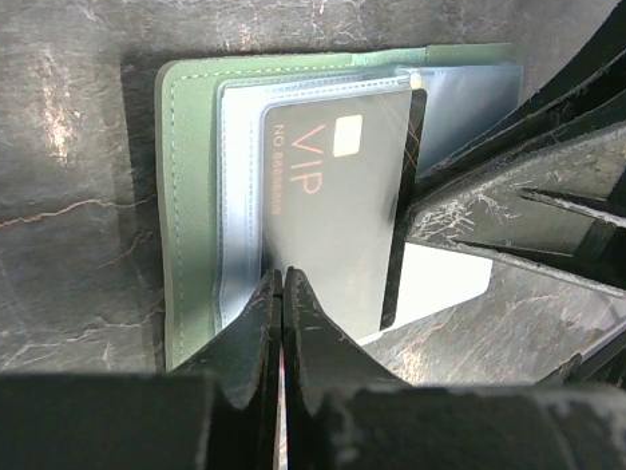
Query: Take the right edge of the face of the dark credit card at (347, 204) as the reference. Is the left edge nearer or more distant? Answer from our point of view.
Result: nearer
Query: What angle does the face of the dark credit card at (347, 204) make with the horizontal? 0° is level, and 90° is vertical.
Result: 7 degrees
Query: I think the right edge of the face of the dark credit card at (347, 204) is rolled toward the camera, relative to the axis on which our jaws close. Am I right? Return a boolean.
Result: false
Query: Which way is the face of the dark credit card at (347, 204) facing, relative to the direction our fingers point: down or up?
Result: up
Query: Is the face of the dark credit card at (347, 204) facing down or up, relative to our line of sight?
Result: down
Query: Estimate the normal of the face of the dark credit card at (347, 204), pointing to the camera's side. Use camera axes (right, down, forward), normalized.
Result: [0.57, 0.35, -0.74]
